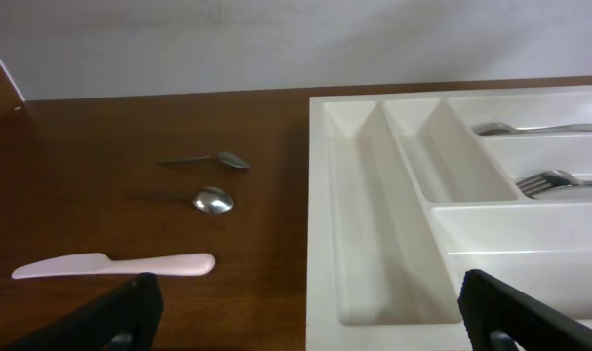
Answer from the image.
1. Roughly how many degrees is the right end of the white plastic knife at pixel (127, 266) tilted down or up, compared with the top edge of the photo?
0 degrees
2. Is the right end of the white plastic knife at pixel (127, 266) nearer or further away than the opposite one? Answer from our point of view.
nearer
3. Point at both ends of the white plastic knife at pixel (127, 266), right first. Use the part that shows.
(214, 266) and (14, 266)
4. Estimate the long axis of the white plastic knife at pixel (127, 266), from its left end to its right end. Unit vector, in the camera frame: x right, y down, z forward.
[0.99, -0.02, -0.12]
